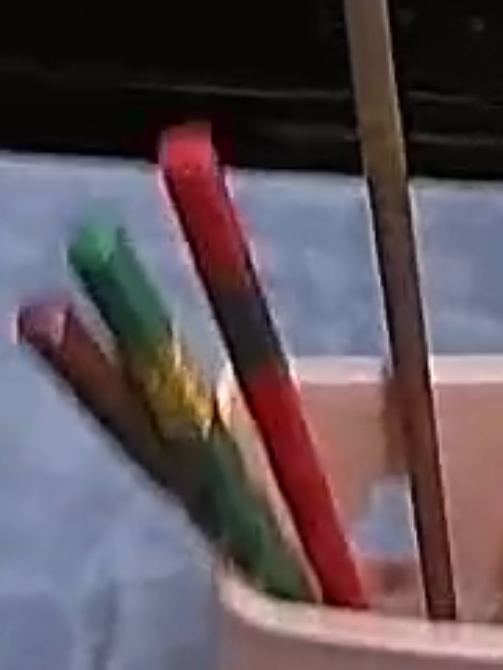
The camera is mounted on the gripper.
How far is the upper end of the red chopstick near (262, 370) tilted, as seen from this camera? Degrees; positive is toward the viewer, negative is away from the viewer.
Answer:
46
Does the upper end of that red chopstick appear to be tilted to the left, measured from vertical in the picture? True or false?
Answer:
true
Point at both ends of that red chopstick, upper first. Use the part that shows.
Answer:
(177, 126) and (351, 613)
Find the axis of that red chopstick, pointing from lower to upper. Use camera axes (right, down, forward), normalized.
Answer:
x=-0.24, y=-0.69, z=-0.68
